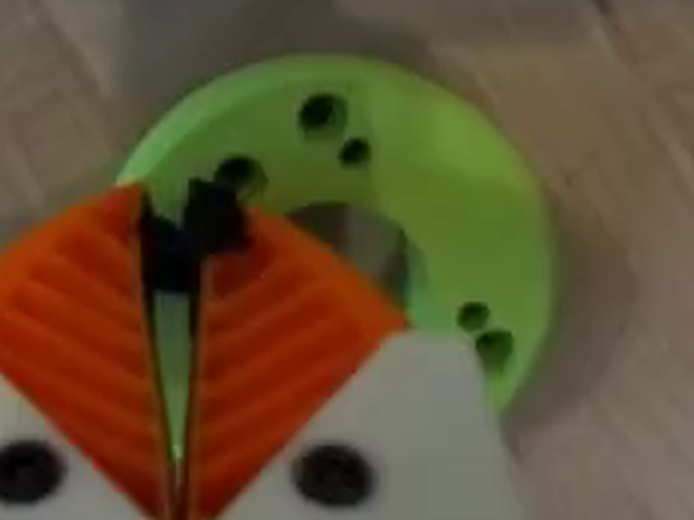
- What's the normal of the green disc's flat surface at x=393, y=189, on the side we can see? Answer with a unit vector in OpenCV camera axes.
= (0.19, 0.27, -0.94)
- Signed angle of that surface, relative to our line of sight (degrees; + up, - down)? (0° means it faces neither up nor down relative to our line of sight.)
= -13
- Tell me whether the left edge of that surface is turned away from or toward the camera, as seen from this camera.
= toward the camera
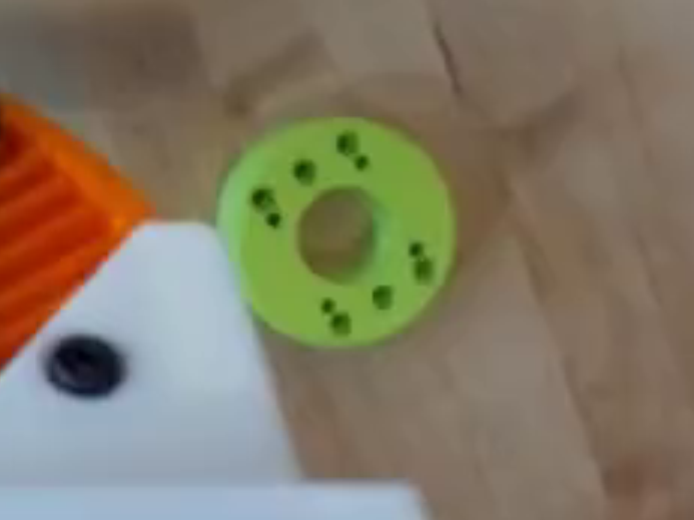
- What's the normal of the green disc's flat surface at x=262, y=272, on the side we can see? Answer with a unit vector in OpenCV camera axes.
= (0.42, 0.13, -0.90)
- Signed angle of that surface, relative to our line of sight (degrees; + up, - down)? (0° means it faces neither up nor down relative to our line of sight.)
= -9
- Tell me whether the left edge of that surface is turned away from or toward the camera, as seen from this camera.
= toward the camera
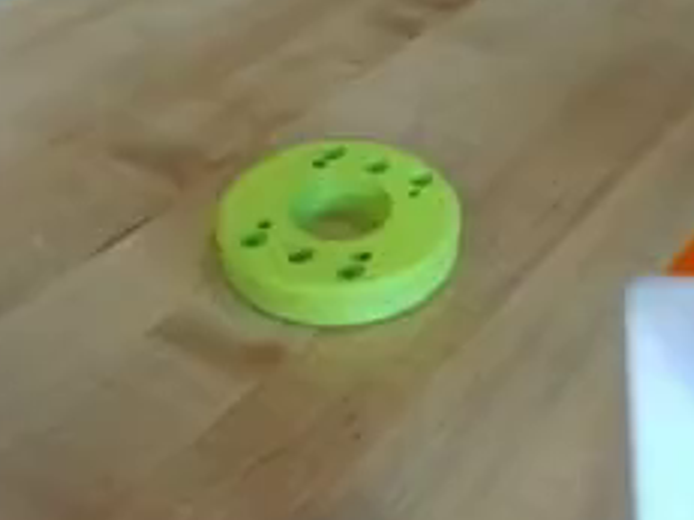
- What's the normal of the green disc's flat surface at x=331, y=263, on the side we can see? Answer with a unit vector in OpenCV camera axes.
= (-0.07, -0.72, -0.69)
